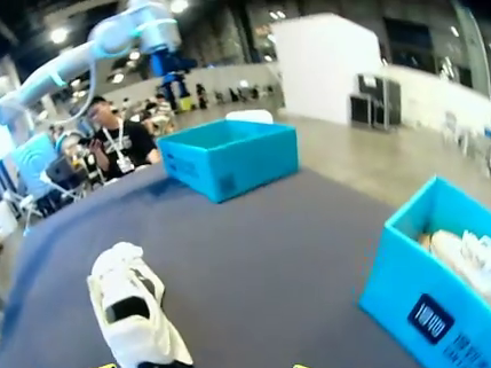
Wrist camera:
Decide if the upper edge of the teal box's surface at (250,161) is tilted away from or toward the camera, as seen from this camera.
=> toward
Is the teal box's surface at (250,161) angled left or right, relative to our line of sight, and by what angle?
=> right by 39 deg
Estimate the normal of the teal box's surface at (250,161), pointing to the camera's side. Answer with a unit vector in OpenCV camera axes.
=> [0.60, 0.27, -0.76]
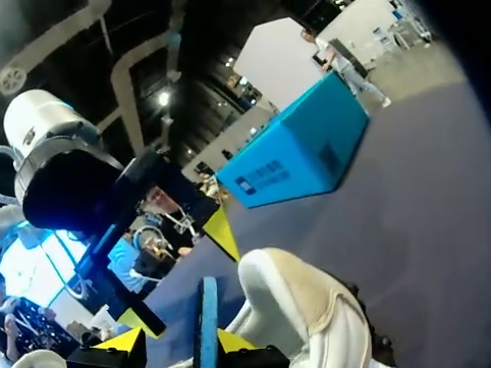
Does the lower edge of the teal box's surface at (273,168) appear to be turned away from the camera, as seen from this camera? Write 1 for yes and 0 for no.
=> 1
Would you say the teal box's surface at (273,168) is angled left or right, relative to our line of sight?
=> left
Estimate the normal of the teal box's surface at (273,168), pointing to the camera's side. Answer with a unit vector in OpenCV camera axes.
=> [-0.61, 0.65, -0.45]
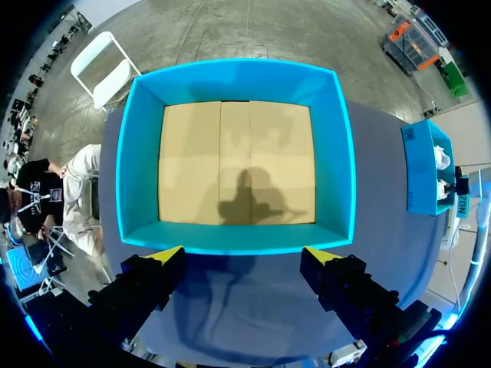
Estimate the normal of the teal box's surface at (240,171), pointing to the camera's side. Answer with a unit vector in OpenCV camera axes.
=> [0.02, -0.02, -1.00]
